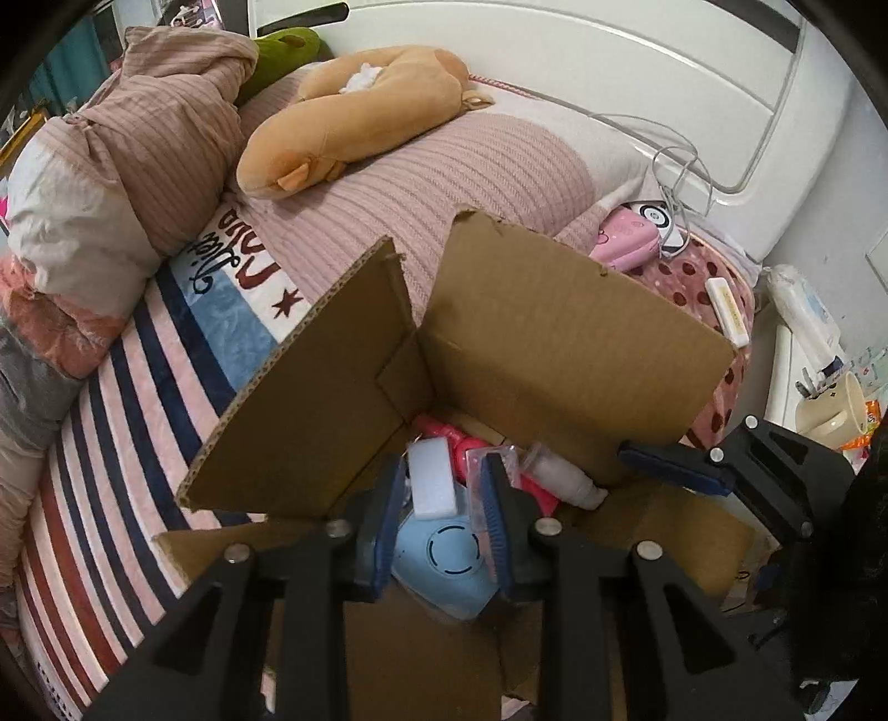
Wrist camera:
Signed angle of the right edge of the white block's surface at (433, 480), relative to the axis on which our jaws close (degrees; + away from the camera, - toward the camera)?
-7
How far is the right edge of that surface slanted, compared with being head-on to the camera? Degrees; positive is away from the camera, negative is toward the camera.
-7
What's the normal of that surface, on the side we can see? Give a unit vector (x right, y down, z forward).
x=-0.10, y=-0.44, z=-0.89
